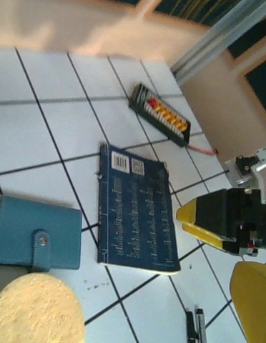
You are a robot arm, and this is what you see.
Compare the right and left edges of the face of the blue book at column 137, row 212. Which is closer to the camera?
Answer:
Left.
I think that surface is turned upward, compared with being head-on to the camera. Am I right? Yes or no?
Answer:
Yes.
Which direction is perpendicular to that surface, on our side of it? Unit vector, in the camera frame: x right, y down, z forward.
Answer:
(0.61, -0.40, -0.69)
